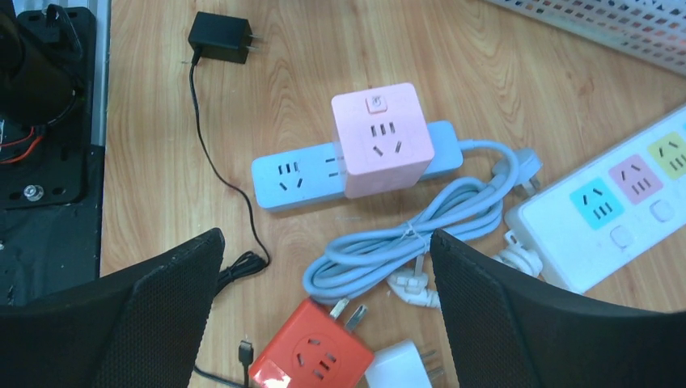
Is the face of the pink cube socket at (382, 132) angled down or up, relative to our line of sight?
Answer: up
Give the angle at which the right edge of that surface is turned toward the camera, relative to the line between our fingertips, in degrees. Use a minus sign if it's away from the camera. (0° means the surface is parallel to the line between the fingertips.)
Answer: -1
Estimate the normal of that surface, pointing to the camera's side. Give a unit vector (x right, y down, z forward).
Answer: x=0.02, y=-0.25, z=-0.97
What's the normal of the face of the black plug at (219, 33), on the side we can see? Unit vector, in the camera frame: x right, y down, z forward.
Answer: x=0.02, y=-0.22, z=-0.97
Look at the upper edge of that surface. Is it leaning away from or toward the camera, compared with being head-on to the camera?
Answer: away
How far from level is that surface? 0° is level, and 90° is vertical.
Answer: 2°
